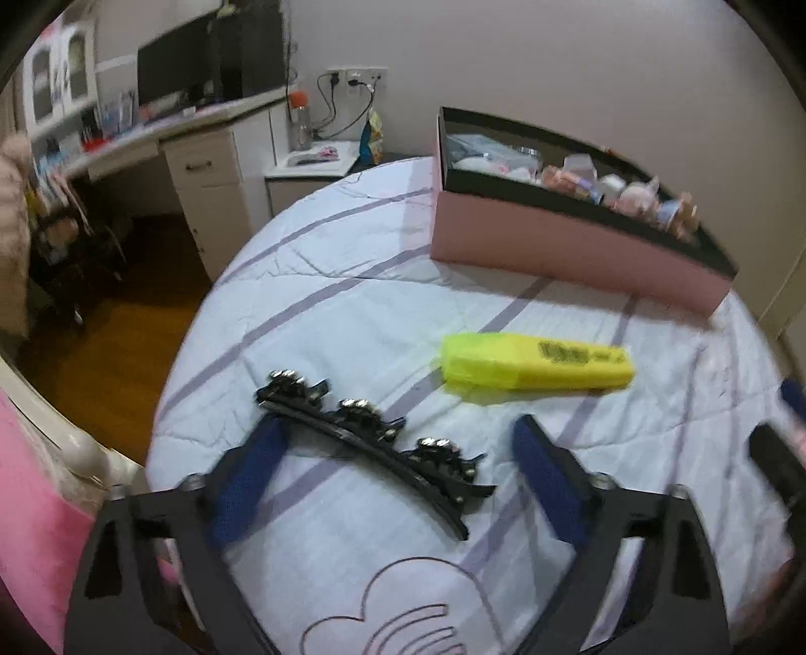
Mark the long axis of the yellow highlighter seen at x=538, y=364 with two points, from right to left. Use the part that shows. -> x=634, y=371 and x=441, y=356
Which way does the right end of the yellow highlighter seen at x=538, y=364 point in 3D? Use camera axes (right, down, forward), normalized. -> [0.99, 0.11, 0.06]
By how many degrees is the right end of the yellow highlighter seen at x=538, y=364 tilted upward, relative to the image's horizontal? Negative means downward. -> -5
